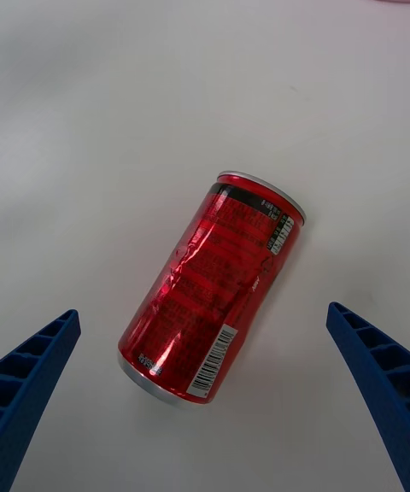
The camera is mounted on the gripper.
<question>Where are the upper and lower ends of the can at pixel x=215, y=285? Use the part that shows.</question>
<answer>x=269, y=184 and x=155, y=396</answer>
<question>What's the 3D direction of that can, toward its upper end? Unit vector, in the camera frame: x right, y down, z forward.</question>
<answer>(0.48, -0.87, 0.11)</answer>
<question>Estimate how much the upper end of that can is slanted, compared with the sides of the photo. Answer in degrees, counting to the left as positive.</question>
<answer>-28</answer>
